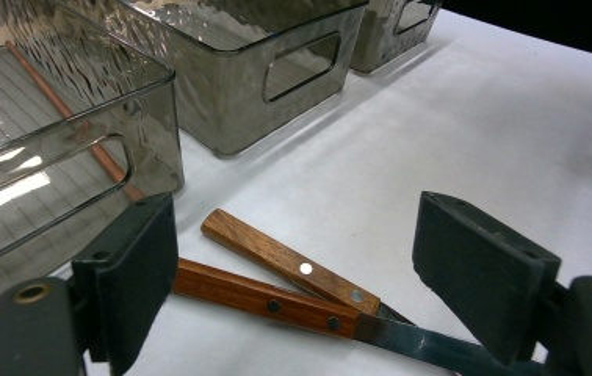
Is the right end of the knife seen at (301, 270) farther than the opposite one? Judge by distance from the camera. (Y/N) N
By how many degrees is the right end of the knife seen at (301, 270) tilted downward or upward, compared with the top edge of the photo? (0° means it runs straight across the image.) 27° down
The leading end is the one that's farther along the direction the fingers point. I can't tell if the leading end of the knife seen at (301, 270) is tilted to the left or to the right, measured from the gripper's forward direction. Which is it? left
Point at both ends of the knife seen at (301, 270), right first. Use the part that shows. (411, 325) and (204, 220)
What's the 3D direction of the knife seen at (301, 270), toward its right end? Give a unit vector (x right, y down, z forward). (0.89, 0.38, -0.25)
